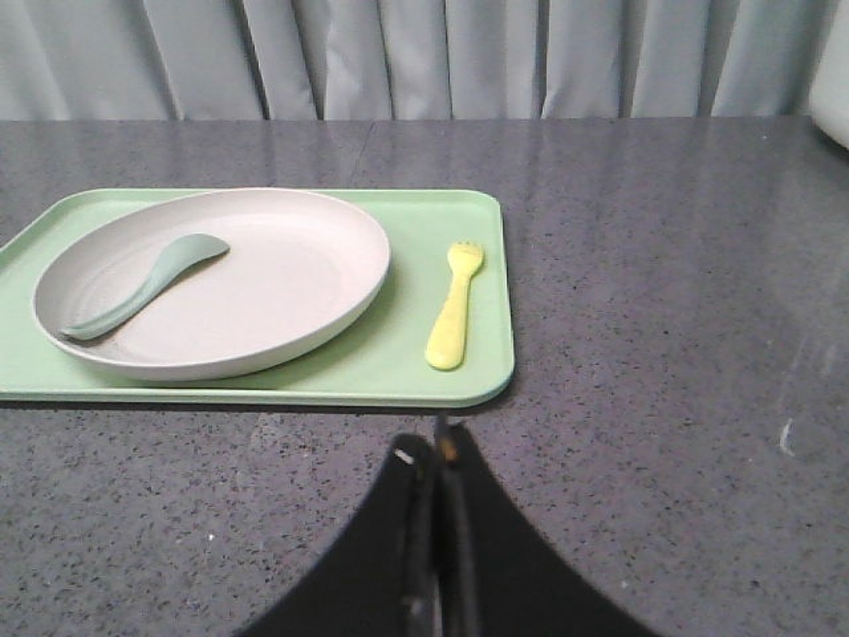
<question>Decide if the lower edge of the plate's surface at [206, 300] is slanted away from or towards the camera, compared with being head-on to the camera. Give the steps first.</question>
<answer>Normal (right, down, forward): (0.04, -0.79, -0.61)
Result: towards</answer>
